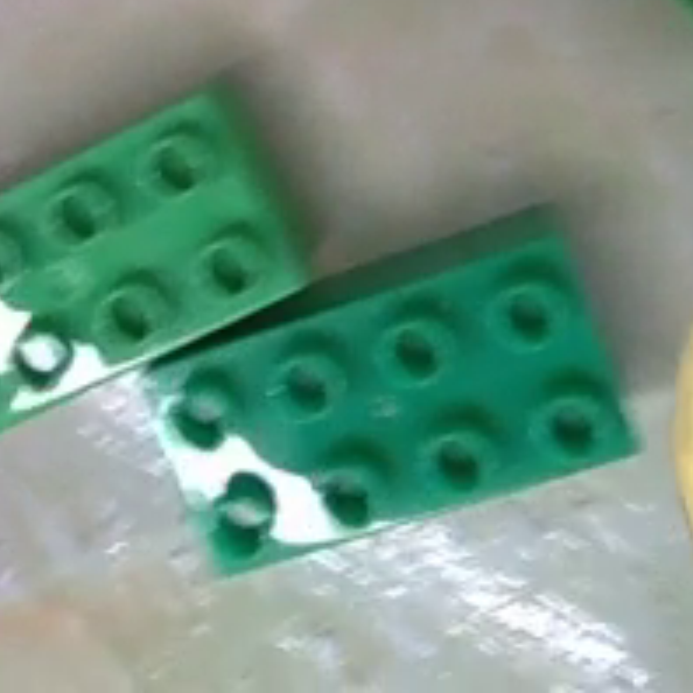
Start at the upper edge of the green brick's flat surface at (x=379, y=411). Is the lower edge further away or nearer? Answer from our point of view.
further away
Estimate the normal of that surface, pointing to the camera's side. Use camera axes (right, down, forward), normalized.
x=-0.09, y=0.26, z=-0.96
